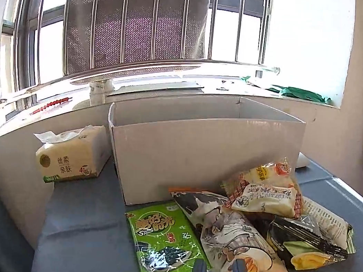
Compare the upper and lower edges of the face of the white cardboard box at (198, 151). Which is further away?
lower
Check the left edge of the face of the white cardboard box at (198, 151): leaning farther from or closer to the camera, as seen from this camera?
closer
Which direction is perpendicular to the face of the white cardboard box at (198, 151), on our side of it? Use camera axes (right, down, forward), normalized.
x=0.19, y=0.32, z=-0.93
